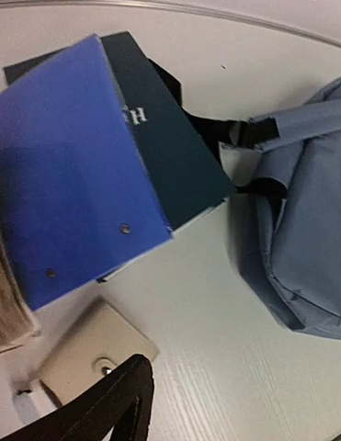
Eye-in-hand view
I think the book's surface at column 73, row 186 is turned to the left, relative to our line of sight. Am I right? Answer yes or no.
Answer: Yes
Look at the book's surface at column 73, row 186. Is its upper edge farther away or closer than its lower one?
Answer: Farther away
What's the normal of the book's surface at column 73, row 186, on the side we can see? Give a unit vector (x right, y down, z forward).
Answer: (-0.21, -0.07, -0.98)
